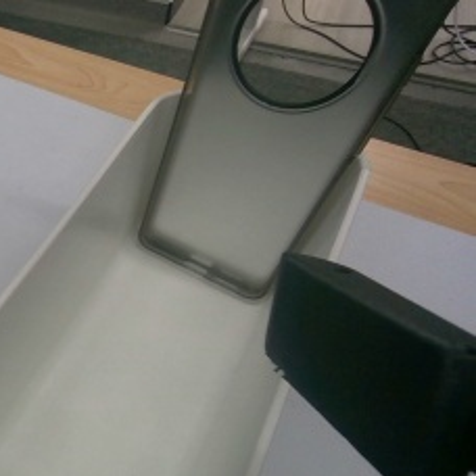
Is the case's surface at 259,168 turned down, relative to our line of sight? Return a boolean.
True

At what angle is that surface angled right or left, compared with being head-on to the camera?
Left by 15°.

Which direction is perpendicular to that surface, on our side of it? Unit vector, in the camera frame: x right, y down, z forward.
[-0.28, 0.51, -0.82]

